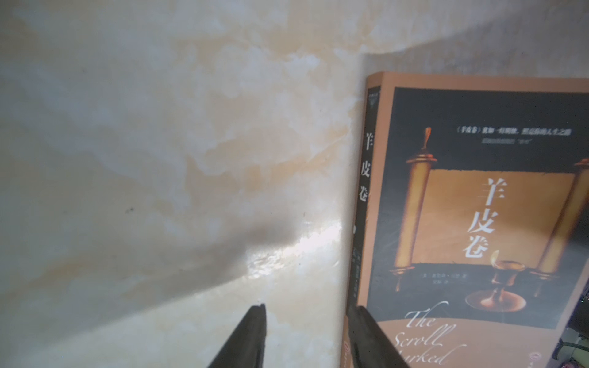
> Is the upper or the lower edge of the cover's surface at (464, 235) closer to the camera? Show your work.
Normal (right, down, forward): [0.03, 0.29, -0.96]
Result: The upper edge.
